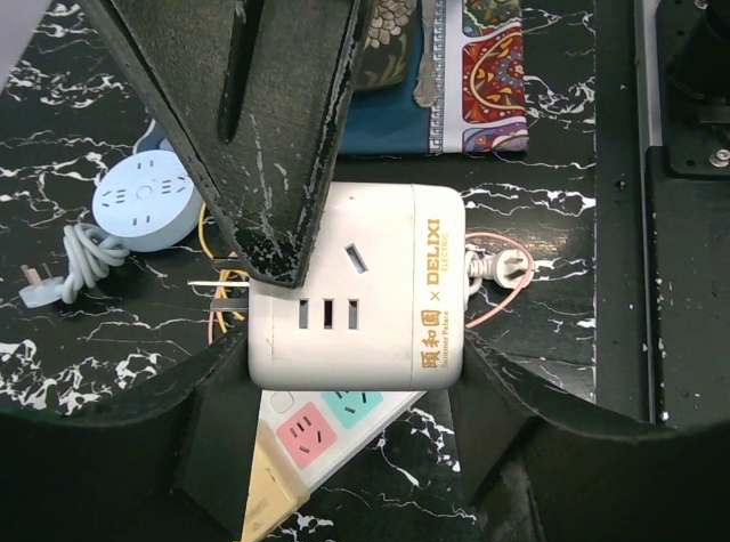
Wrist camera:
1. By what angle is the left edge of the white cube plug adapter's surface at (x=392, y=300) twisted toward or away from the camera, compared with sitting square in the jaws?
4 degrees toward the camera
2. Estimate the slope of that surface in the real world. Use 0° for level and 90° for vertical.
25 degrees
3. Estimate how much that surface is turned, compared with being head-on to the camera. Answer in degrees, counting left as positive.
-8
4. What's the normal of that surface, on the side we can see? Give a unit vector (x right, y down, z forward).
[0.08, -0.03, -1.00]
